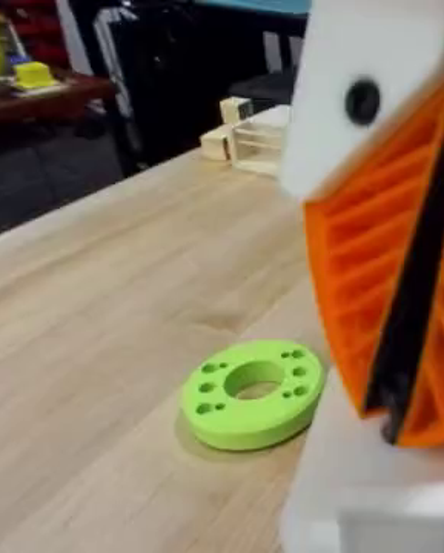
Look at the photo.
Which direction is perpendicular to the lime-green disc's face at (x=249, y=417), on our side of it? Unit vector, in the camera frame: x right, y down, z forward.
x=-0.19, y=-0.84, z=-0.51
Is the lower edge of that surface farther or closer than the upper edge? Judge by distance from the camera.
Closer.
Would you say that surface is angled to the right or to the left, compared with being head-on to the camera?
Left.
